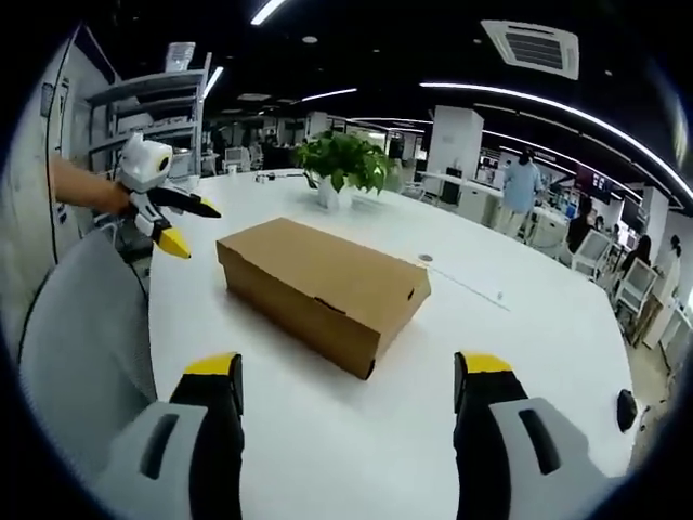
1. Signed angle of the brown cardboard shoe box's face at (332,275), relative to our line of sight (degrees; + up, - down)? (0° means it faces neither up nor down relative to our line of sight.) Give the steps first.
Normal (right, down, forward): x=0.09, y=-0.87, z=-0.48
Result: 57
